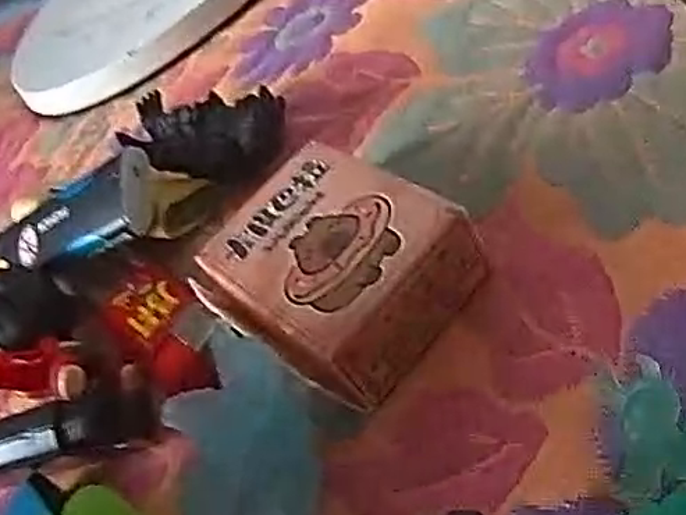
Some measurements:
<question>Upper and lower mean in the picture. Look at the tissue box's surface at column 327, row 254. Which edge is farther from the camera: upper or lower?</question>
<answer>upper</answer>
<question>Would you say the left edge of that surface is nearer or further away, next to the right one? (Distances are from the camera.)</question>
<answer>further away</answer>
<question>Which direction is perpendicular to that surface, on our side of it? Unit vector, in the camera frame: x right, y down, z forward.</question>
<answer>[-0.46, -0.61, -0.65]</answer>
